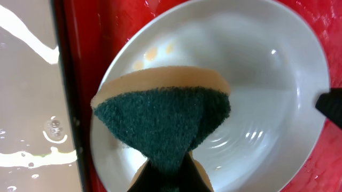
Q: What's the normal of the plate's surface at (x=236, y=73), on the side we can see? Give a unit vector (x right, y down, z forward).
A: [0.20, 0.30, -0.93]
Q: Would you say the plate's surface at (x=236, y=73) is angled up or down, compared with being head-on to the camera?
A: Down.
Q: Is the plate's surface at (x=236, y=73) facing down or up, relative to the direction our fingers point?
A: Up.
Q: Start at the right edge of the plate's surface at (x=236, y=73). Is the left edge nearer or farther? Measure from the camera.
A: Nearer.
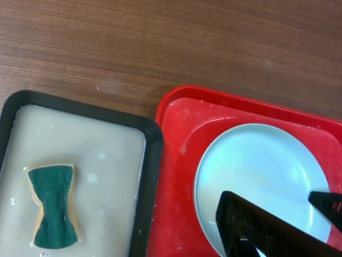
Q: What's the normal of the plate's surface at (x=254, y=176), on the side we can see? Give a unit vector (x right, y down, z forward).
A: [0.38, -0.11, -0.92]
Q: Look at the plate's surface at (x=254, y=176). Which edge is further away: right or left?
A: Right.
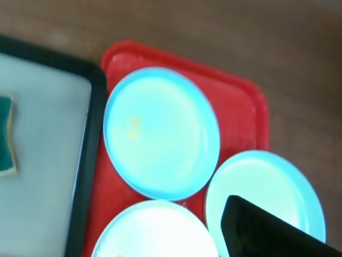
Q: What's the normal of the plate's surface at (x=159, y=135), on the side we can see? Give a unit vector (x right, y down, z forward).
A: [0.54, -0.17, -0.83]
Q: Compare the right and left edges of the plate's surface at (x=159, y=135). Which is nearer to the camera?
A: Left.
